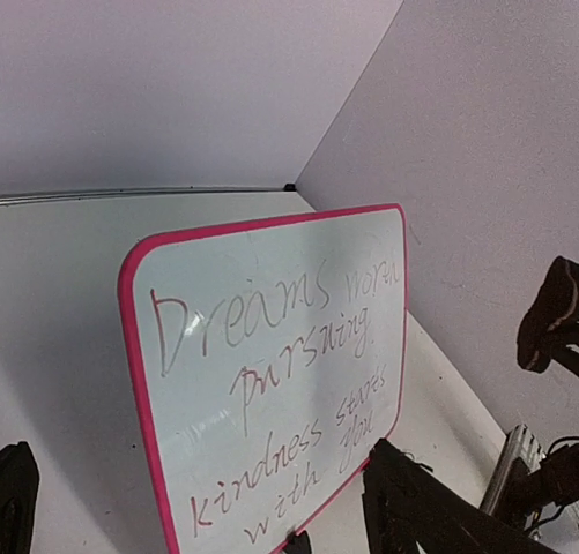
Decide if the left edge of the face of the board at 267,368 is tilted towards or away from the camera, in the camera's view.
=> Towards
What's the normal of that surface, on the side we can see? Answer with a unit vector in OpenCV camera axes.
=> [0.81, 0.06, -0.59]
